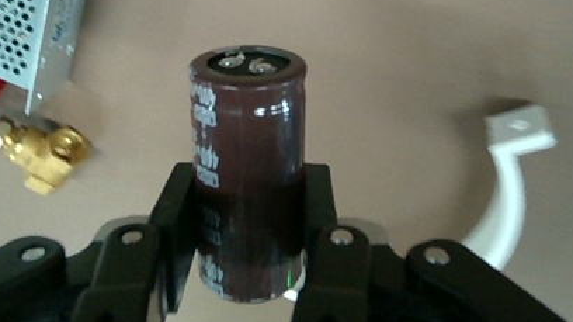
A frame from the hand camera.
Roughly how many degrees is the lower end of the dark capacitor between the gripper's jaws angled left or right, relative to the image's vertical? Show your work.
Ends: lower (250,303); upper (249,45)
Result: 0°
